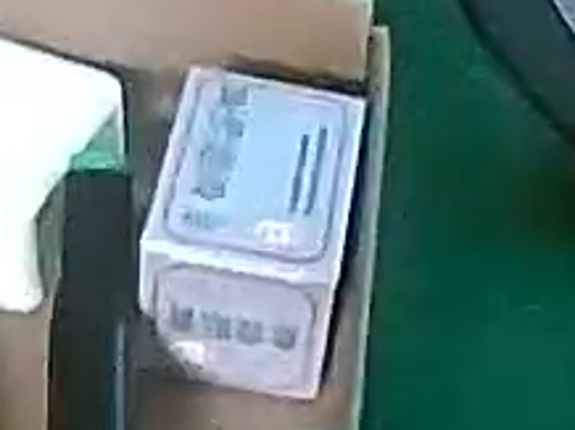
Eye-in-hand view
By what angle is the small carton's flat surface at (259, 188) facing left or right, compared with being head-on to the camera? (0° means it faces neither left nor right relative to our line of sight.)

Left by 7 degrees

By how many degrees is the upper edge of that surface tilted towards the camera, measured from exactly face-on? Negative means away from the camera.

-43

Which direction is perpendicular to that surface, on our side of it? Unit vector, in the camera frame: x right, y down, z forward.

(-0.08, -0.67, -0.74)

